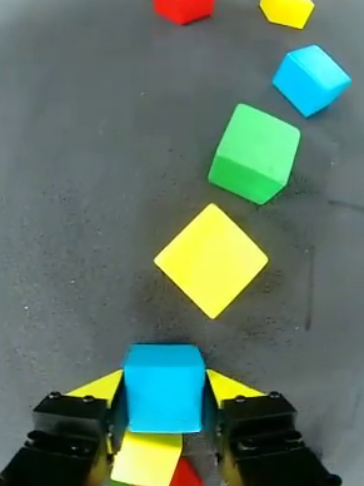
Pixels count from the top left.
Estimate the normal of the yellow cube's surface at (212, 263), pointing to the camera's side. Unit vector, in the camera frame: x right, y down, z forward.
(0.01, -0.10, -0.99)
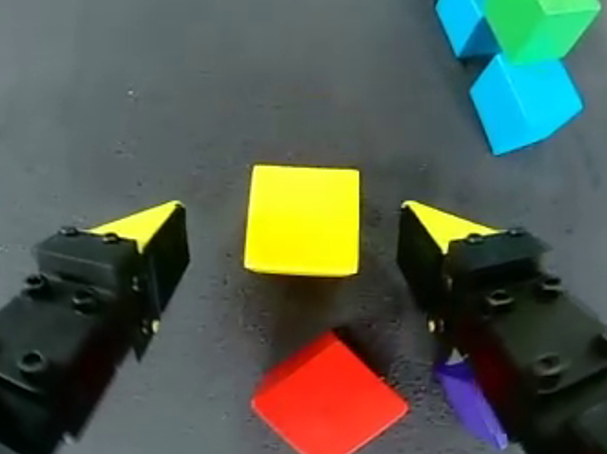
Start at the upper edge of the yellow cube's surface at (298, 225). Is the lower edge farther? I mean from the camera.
No
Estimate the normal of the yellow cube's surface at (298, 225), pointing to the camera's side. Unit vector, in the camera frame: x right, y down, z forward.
(0.00, -0.16, -0.99)
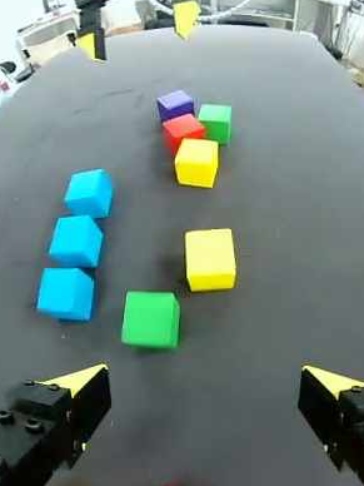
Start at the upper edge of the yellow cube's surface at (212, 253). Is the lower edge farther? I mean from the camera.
No
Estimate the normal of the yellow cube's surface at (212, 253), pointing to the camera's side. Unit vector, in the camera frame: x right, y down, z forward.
(-0.11, -0.48, -0.87)
